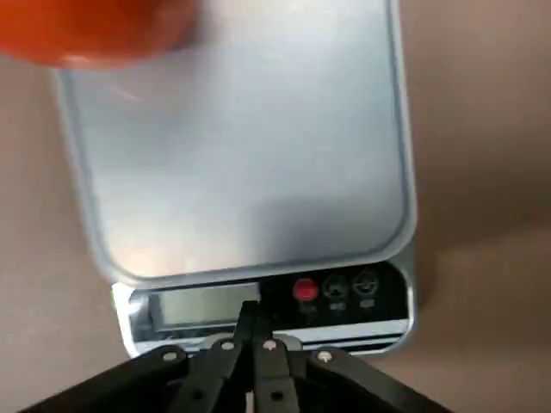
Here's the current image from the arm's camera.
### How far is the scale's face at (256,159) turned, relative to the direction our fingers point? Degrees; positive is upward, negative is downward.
-1

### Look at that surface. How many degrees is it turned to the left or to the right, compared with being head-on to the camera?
to the left by 6°

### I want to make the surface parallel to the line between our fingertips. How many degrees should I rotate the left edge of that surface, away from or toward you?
turn it toward me by 2°

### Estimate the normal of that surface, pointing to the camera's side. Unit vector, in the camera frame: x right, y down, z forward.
(-0.05, 0.12, -0.99)

